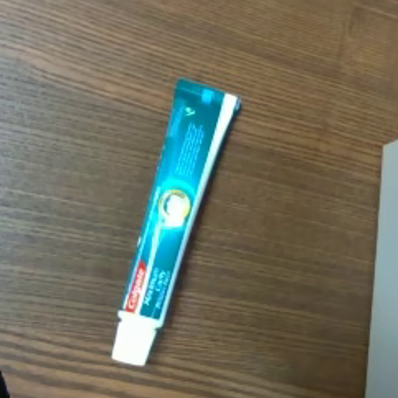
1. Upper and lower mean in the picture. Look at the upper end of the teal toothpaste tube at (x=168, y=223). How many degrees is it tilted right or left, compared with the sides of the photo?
Right by 16°
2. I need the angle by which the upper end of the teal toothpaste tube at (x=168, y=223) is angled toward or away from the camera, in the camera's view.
Away from the camera by 12°
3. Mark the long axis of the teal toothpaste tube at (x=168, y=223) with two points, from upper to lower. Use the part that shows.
(x=208, y=87) and (x=128, y=363)
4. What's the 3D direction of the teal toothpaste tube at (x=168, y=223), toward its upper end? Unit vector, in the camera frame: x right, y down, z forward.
(0.26, -0.93, 0.25)
